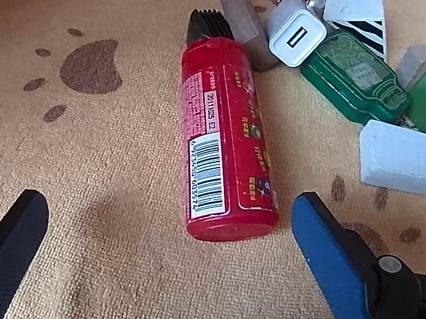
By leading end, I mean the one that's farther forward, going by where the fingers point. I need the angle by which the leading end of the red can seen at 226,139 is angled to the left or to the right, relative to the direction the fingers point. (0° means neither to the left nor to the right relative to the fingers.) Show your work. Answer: Ends: upper 210,38; lower 238,240
Axis, lower to upper (right, down, forward): x=-0.09, y=-0.88, z=0.47
Fingers: x=-0.13, y=-0.42, z=0.90
Result: Left by 1°
